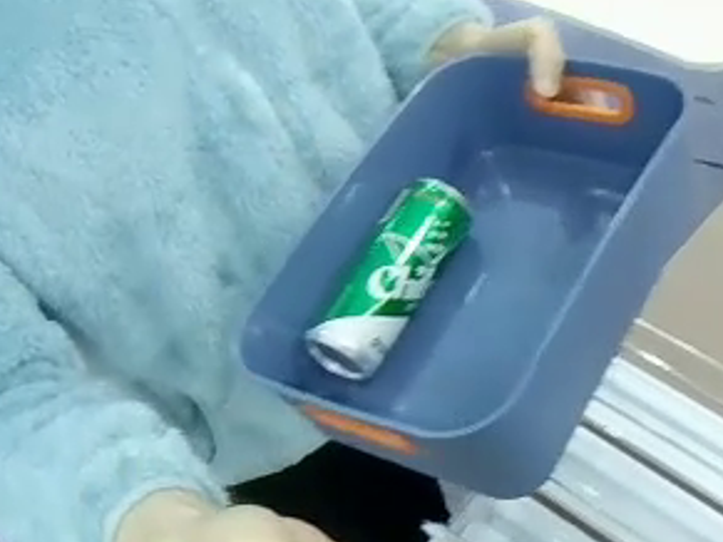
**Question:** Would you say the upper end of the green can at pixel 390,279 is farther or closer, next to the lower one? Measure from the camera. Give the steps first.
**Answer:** Ends: upper 452,188; lower 332,373
Axis, lower to upper (right, down, forward): [0.51, -0.79, 0.34]
Result: farther

